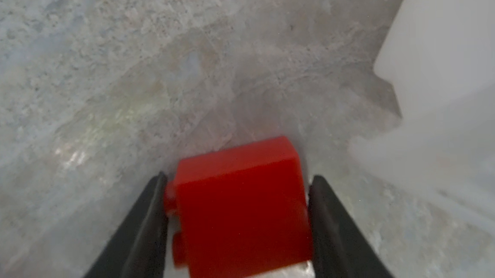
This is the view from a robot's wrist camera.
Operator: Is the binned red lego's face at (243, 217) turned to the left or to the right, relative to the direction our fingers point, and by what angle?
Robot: To the right by 2 deg.
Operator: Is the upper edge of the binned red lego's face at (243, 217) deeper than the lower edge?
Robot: Nope.
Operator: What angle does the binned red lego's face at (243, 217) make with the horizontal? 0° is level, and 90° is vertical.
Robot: 3 deg.
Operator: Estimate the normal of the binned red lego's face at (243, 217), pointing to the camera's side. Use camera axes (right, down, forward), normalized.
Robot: [0.08, 0.32, -0.95]
